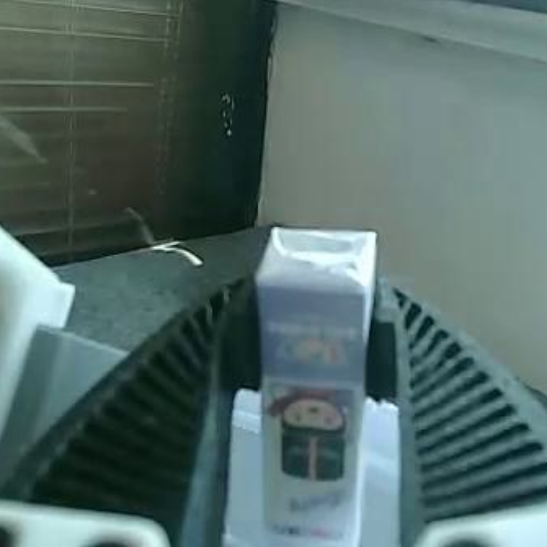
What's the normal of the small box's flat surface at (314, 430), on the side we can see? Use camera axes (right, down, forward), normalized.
[-0.12, 0.59, -0.80]

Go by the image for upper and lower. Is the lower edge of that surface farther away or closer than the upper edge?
Farther away.

